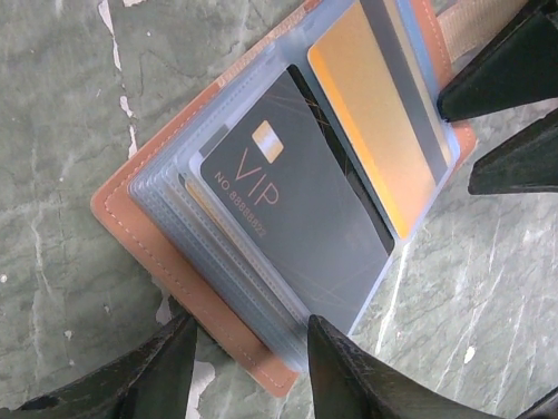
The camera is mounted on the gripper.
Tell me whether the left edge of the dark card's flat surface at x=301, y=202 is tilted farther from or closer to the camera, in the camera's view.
closer
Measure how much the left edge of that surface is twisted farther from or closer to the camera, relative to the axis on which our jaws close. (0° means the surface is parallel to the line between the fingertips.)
closer by 39 degrees
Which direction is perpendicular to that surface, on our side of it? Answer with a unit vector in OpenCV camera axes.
(0.66, -0.01, -0.75)
